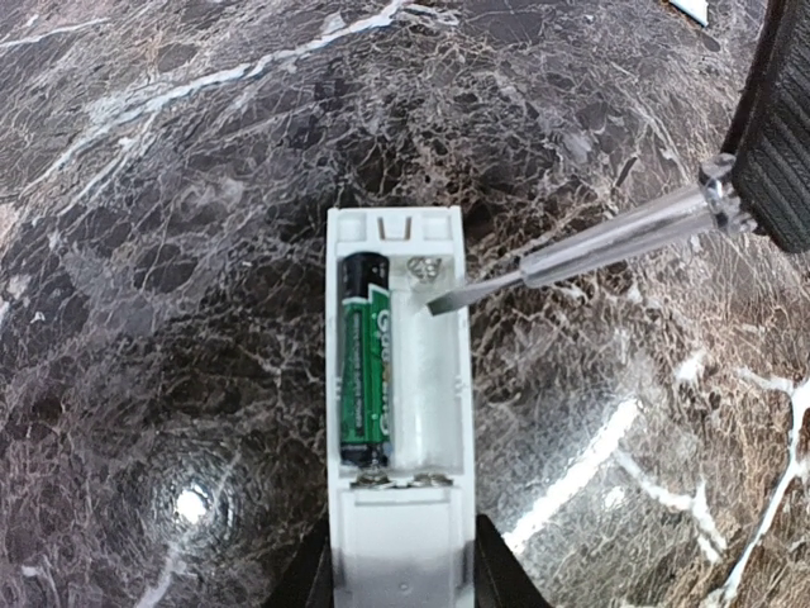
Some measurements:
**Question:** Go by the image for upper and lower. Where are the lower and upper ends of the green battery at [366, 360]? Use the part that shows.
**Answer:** [366, 468] and [368, 252]

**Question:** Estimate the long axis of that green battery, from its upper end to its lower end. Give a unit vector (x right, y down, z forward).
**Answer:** [0.01, 0.95, -0.32]

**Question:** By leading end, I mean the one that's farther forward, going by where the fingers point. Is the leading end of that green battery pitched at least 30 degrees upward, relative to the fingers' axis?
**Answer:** Yes.

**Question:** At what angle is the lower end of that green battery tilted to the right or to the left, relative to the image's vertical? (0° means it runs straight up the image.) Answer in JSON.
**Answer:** {"direction": "left", "degrees": 1}

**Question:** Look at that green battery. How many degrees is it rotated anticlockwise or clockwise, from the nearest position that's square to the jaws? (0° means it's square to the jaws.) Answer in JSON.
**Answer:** {"direction": "clockwise", "degrees": 1}

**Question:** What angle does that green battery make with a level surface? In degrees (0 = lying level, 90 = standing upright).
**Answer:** 5 degrees.

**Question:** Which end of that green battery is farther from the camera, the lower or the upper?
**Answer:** Upper.

